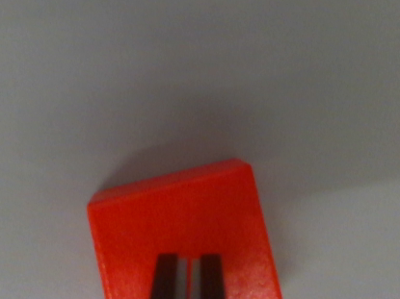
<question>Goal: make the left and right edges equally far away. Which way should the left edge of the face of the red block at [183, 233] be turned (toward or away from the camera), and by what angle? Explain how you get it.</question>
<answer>Normal (right, down, forward): [0.10, 0.05, -0.99]
Result: Turn it away from the camera by 4°</answer>
